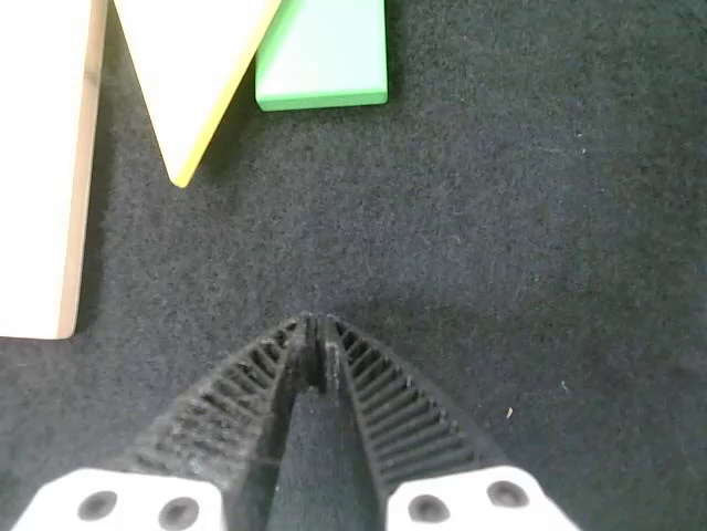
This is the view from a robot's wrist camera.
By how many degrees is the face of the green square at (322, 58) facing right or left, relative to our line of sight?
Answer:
6° left
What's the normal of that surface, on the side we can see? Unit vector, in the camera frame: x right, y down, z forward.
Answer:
x=-0.04, y=-0.07, z=-1.00
